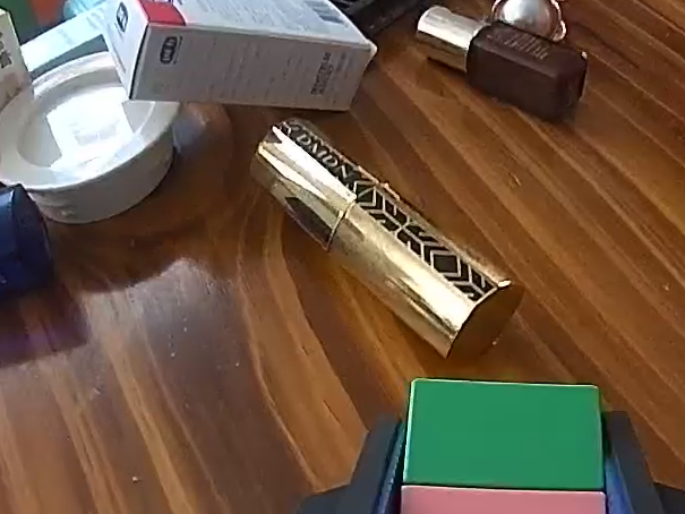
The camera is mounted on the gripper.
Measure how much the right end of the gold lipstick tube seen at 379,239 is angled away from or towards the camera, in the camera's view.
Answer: Towards by 33 deg.
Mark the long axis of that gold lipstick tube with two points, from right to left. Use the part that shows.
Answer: 491,343 and 268,133
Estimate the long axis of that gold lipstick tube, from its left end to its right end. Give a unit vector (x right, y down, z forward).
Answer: x=0.60, y=0.59, z=-0.54
